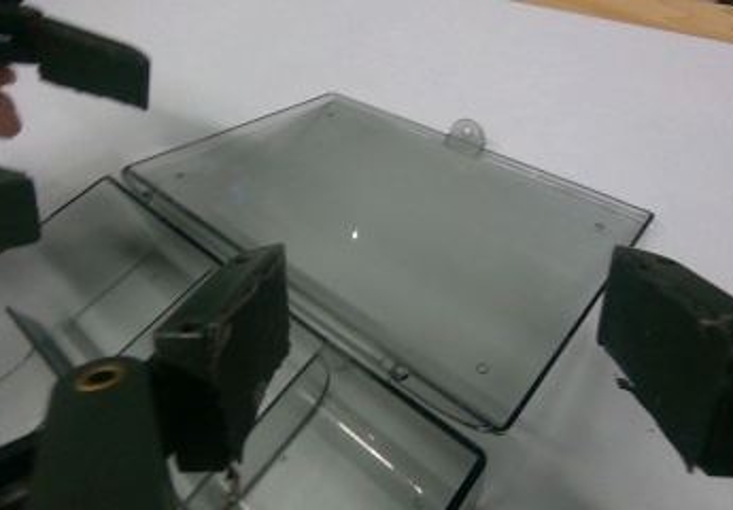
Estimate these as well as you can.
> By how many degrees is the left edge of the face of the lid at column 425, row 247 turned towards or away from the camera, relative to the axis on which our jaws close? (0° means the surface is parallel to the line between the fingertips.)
9° away from the camera.
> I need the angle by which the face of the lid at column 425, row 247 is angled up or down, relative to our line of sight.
37° up.
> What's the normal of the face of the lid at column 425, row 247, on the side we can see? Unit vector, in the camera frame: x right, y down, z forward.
[-0.20, -0.59, -0.78]
